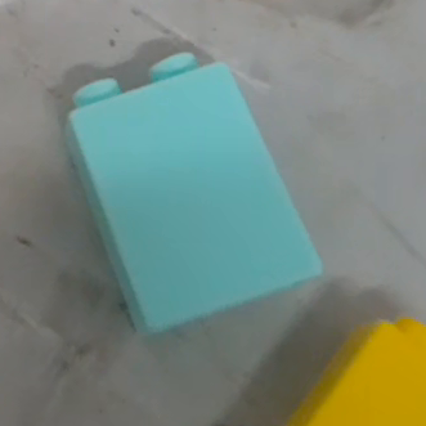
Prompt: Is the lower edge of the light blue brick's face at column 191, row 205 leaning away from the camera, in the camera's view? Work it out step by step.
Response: Normal (right, down, forward): [0.19, -0.20, -0.96]
Result: no

